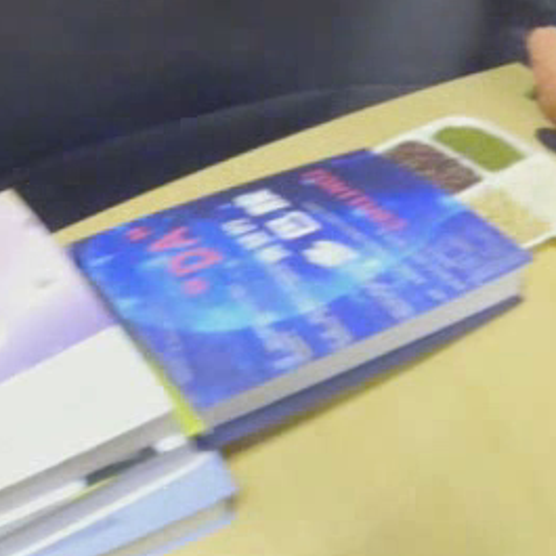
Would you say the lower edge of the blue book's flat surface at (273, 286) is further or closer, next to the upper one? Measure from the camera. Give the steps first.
Normal (right, down, forward): (0.01, -0.78, -0.62)
Result: Closer.
